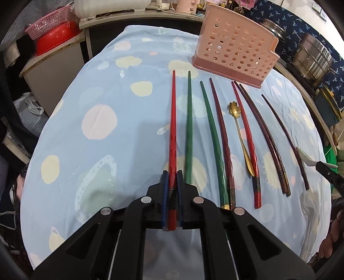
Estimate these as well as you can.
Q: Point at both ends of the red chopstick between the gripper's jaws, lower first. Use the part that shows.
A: (x=172, y=230) and (x=173, y=70)
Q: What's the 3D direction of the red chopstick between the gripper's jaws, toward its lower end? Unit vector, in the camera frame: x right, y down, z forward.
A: [-0.01, 0.83, -0.55]
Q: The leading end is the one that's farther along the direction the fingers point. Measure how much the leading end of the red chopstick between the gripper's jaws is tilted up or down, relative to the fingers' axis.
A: 41 deg up
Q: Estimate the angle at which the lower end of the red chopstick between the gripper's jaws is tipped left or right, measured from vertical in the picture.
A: 0 deg
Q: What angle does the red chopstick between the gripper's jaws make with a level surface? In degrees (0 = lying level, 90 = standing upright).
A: 4 deg
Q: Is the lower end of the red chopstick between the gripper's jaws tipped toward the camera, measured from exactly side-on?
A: Yes
